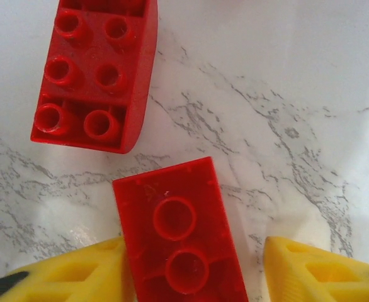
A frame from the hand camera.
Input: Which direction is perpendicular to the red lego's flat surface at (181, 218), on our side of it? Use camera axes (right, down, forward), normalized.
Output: [-0.08, -0.08, -0.99]
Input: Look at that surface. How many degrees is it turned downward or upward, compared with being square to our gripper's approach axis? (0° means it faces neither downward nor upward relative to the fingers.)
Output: 29° upward.
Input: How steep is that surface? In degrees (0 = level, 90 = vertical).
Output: 2°.
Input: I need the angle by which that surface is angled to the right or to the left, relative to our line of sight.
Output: 6° to the left.
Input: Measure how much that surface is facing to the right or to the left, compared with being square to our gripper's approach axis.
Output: 0°.
